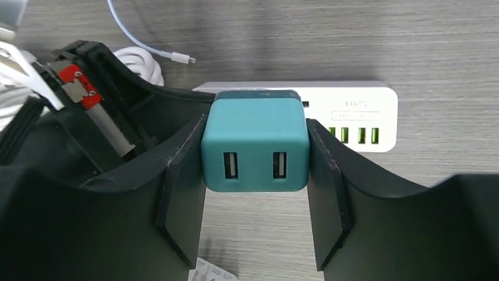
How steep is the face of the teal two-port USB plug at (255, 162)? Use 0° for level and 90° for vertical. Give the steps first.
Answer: Normal (right, down, forward): x=-0.06, y=0.47, z=-0.88
Up: x=-0.20, y=0.31, z=-0.93
Result: 12 degrees
